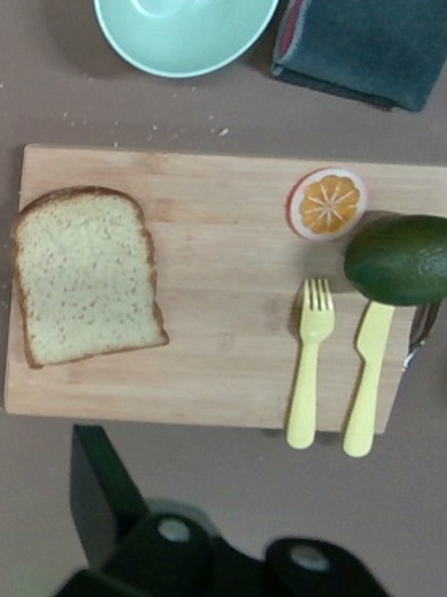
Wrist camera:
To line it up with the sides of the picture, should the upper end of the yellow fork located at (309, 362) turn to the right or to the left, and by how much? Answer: Turn it 8 degrees left.
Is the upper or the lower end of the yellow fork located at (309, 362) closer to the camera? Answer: Upper.
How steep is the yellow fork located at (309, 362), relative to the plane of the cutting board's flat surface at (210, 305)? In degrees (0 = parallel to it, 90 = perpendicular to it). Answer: 3 degrees.
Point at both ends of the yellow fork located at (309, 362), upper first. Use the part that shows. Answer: (320, 278) and (297, 448)
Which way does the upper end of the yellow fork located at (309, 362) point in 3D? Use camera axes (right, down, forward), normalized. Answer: [0.08, -0.88, -0.46]
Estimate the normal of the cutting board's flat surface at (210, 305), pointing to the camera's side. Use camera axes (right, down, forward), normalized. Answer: [0.33, 0.42, -0.85]
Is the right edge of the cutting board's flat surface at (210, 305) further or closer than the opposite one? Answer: Further.
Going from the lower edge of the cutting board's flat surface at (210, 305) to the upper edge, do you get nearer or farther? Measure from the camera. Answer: Nearer.
